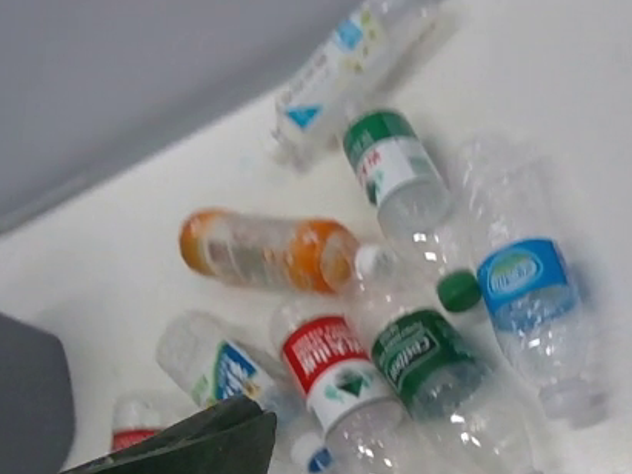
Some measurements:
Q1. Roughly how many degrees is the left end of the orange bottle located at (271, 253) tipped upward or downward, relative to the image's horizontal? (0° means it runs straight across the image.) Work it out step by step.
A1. Ends: left (180, 241); right (356, 264)
Result: 7 degrees up.

